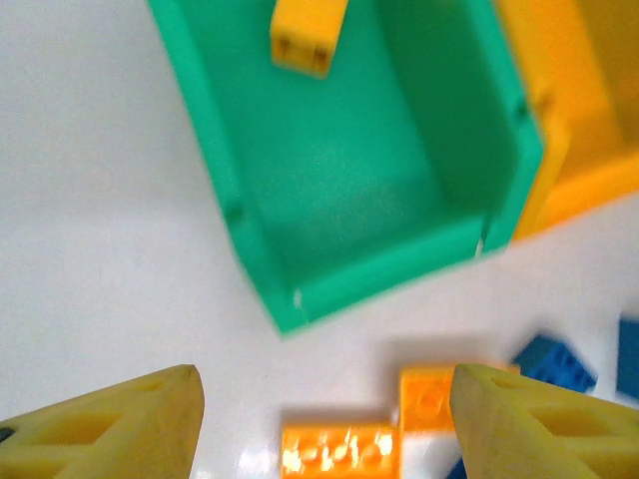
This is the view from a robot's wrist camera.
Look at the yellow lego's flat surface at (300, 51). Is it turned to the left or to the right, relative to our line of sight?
left
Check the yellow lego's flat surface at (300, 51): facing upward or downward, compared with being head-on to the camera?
down
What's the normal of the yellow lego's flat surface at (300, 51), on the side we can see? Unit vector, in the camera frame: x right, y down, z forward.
(-0.23, 0.97, -0.08)
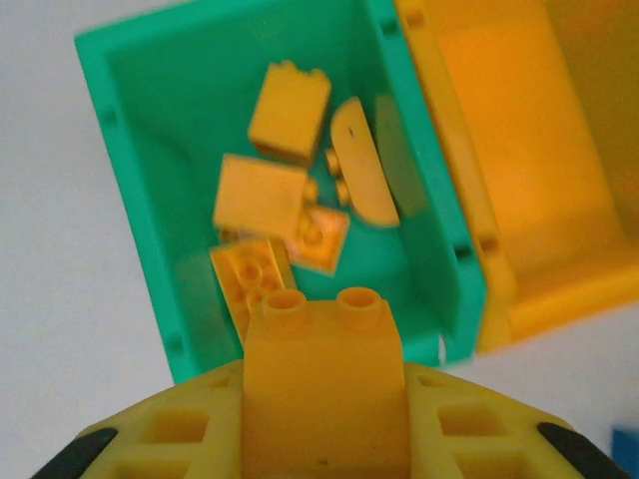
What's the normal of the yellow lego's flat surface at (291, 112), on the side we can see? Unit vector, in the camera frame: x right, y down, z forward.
(0.04, -0.04, -1.00)
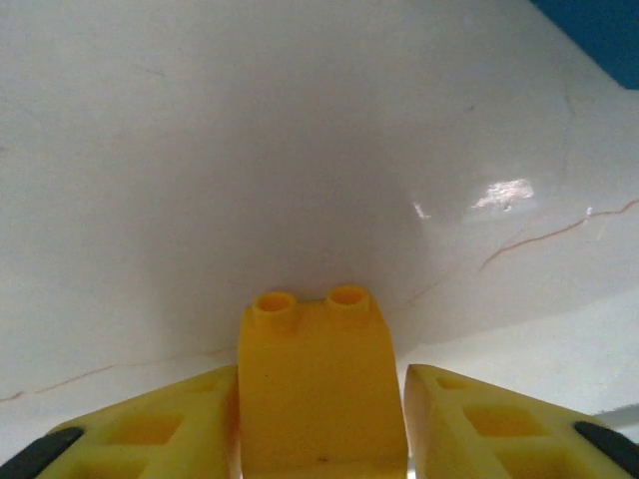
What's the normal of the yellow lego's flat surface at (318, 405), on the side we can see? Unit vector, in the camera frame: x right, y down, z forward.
(0.05, -0.40, -0.91)
